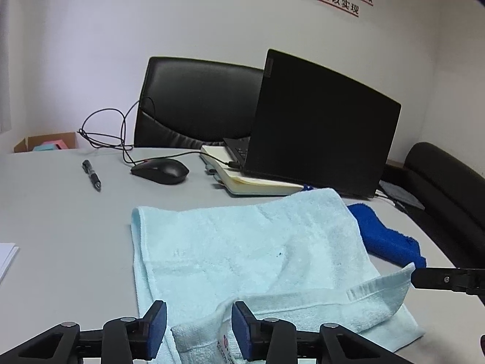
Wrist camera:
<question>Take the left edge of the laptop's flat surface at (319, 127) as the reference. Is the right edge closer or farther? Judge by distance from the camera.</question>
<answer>farther</answer>
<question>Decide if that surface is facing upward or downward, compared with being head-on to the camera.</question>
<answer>downward</answer>
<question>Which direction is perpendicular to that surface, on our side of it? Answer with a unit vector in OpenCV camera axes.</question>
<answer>x=0.24, y=0.37, z=-0.90</answer>
